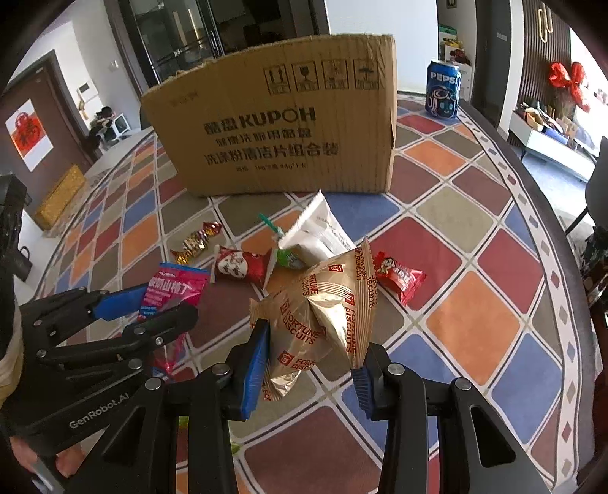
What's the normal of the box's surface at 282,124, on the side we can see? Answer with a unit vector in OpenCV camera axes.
(-0.19, 0.81, -0.56)

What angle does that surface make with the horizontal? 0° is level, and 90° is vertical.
89 degrees

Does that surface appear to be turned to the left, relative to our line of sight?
yes

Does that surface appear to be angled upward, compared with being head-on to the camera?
no

